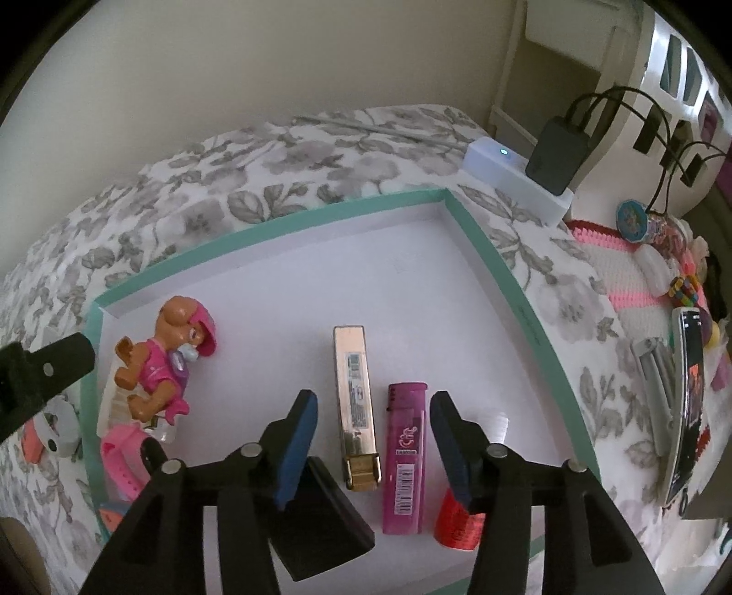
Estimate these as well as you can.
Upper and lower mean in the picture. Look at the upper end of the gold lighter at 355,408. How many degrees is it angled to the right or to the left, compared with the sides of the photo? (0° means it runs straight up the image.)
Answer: 5° left.
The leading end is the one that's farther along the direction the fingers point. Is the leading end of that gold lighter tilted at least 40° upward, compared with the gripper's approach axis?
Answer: Yes.
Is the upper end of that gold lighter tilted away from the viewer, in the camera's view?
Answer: Yes.
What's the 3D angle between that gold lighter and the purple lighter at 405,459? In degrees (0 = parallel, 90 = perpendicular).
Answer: 8°.
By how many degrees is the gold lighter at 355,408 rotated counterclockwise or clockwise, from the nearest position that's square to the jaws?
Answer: 8° CCW.
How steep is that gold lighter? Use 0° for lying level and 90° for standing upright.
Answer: 1°.
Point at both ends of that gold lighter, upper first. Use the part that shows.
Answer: 348,325 and 364,490
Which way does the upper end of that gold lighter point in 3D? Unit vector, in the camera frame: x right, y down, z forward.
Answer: (-0.10, -0.86, 0.50)
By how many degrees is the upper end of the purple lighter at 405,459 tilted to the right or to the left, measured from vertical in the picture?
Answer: 2° right.
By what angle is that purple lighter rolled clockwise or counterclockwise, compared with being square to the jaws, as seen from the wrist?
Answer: 3° CW.
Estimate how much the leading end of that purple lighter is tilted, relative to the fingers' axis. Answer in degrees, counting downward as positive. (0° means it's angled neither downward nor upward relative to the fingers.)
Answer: -51
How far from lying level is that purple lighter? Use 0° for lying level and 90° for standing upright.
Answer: 1°.
